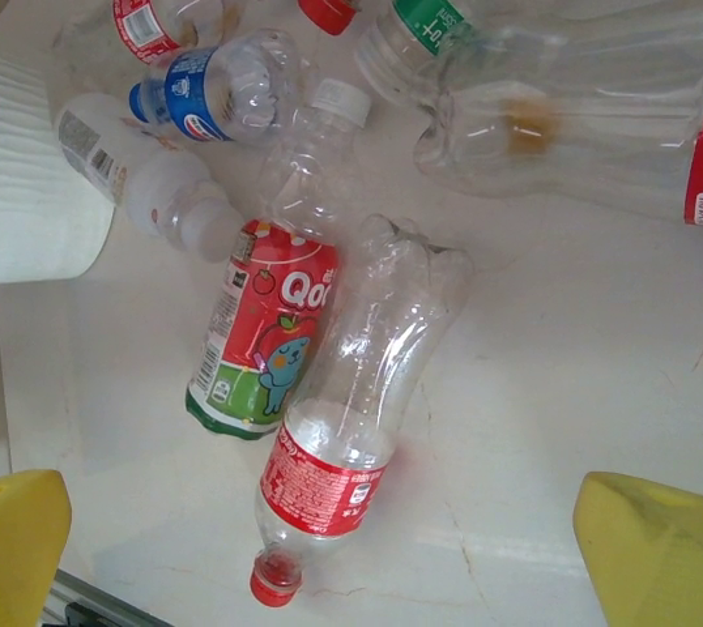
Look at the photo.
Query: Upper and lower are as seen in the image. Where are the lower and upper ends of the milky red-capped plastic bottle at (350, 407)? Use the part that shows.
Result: (266, 605) and (425, 228)
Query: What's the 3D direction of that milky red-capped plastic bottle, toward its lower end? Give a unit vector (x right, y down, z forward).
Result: x=-0.36, y=0.90, z=0.25
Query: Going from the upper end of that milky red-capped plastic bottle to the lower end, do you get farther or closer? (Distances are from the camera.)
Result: Farther
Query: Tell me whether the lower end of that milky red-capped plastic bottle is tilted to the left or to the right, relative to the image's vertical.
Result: Left
